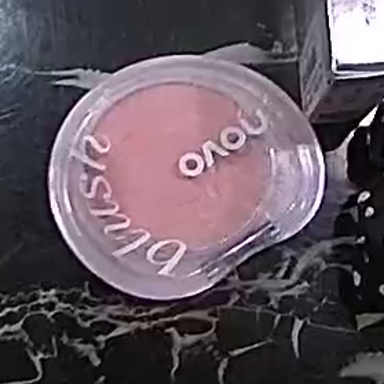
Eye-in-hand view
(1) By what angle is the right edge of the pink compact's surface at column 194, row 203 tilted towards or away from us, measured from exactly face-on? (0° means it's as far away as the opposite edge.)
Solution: away by 1 degree
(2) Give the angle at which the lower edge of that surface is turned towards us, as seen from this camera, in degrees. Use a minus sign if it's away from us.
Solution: 4
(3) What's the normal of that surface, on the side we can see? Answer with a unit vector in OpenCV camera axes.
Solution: (0.01, -0.08, -1.00)
